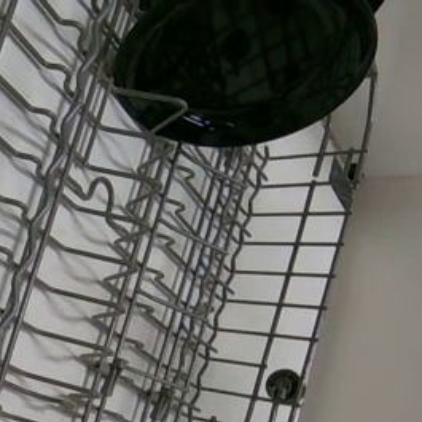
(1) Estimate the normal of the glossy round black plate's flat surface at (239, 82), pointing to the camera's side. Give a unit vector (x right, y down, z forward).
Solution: (-0.03, 0.78, -0.62)
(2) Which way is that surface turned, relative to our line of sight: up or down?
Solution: Down
